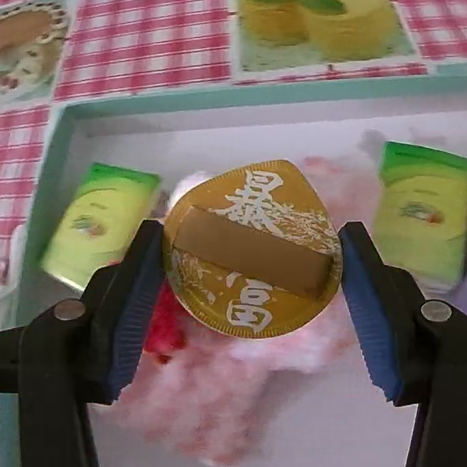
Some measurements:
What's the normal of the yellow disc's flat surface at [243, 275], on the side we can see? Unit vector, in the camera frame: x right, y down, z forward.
x=-0.12, y=0.00, z=-0.99
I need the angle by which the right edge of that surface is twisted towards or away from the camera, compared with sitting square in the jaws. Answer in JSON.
{"direction": "towards", "degrees": 5}
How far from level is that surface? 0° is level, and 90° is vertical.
19°
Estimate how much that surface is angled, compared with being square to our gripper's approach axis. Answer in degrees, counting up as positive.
30
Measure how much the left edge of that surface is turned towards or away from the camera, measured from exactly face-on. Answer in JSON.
{"direction": "away", "degrees": 6}
